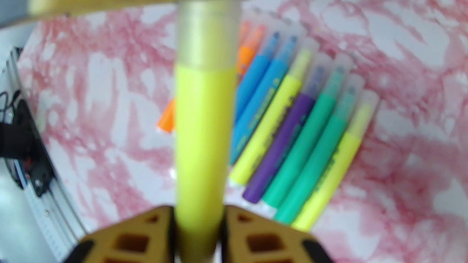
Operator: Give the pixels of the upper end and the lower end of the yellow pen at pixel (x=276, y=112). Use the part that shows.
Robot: (x=312, y=38) and (x=234, y=183)
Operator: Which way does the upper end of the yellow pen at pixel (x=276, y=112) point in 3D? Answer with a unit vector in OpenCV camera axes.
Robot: [0.50, -0.87, -0.06]
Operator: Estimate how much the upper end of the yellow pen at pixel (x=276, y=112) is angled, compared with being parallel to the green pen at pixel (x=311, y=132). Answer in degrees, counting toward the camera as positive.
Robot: 0
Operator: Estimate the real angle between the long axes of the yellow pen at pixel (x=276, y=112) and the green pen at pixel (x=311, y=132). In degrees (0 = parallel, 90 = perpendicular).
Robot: 1 deg
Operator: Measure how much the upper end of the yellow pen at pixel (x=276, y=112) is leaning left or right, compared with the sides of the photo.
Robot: right by 28 deg
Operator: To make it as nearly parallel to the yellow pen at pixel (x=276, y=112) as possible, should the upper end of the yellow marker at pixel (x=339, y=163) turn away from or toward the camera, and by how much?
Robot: 0 deg
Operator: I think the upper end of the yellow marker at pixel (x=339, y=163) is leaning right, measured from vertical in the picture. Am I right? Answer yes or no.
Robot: yes
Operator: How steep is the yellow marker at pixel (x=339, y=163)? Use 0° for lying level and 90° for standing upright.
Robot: 3 deg
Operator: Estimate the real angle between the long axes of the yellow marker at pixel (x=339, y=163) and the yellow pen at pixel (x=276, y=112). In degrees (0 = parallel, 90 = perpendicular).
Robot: 1 deg
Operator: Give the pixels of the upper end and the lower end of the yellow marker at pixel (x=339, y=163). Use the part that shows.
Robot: (x=372, y=91) and (x=298, y=230)
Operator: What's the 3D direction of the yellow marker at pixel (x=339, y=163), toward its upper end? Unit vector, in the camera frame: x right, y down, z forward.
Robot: [0.49, -0.87, -0.05]
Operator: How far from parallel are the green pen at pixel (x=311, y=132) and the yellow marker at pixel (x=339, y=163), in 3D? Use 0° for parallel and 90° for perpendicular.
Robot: 1 deg
